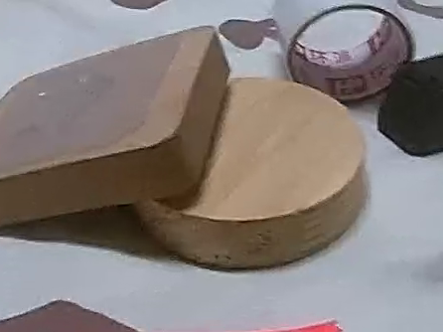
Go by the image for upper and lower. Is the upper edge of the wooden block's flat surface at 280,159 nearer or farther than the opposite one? Farther.
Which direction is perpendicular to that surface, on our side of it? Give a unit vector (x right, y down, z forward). [-0.02, -0.78, -0.63]
